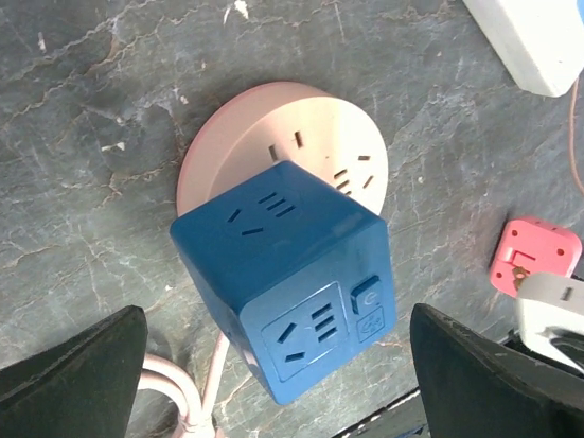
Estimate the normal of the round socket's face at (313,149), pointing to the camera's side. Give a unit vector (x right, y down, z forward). [0.54, 0.42, -0.73]
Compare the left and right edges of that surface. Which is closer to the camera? The left edge
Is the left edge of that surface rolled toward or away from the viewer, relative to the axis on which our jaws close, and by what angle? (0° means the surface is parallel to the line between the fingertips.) Toward the viewer by 31 degrees
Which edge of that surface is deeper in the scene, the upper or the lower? The lower edge
